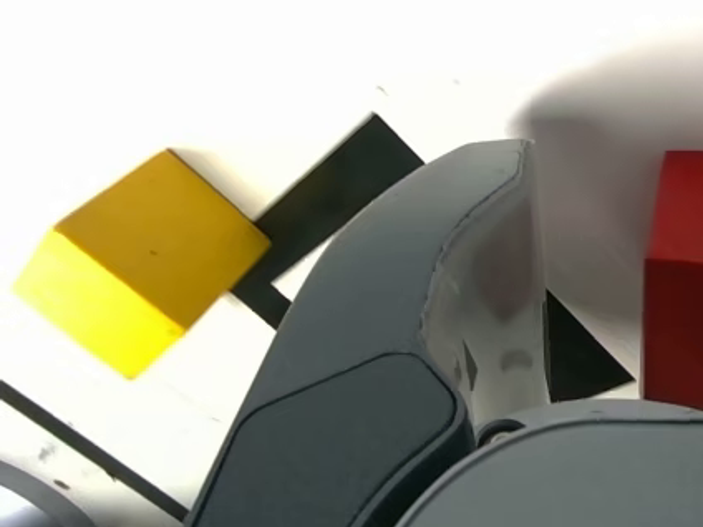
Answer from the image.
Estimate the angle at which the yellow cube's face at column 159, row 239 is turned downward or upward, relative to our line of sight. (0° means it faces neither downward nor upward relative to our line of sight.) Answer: 27 degrees upward.
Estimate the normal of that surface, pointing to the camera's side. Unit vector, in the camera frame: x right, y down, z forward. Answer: (0.53, -0.40, -0.75)
